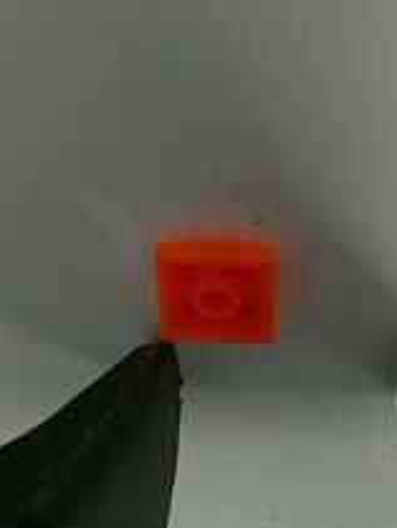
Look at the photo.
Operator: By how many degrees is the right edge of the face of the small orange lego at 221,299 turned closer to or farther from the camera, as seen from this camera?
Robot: 7 deg closer
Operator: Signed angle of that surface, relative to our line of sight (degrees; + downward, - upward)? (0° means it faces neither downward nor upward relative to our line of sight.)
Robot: 39
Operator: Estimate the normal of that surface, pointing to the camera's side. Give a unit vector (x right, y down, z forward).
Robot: (-0.11, 0.59, -0.80)
